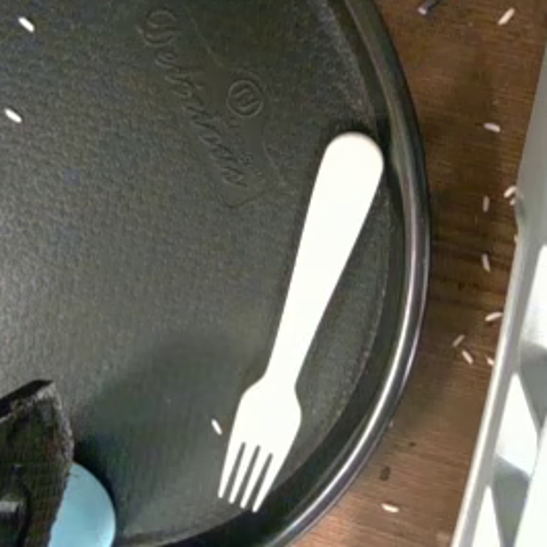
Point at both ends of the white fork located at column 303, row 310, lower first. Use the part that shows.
column 238, row 505 and column 361, row 134

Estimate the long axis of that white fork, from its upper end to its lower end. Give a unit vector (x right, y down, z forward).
(-0.26, 0.87, 0.42)

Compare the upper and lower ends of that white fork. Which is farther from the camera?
lower

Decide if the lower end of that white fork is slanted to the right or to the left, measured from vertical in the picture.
left

